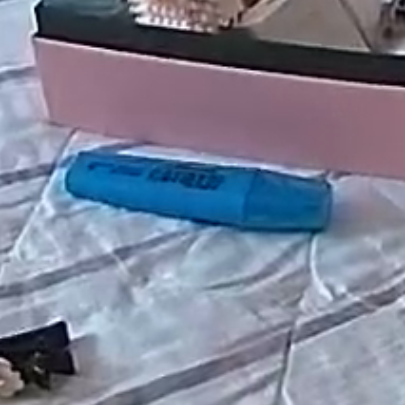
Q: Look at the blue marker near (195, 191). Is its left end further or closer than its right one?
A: Further
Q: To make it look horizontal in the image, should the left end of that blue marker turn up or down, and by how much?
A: Turn it 9° down
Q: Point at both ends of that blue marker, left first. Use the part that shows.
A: (61, 168) and (330, 208)
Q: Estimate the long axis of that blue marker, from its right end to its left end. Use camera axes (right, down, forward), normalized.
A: (-0.94, -0.13, 0.32)
